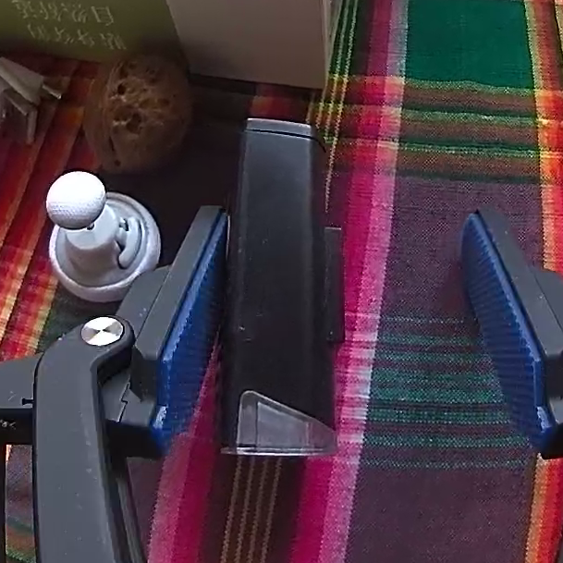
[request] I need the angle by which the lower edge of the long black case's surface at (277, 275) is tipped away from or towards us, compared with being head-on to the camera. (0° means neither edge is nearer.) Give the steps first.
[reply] Normal (right, down, forward): (-0.02, -0.32, -0.95)
Result: towards us by 19°
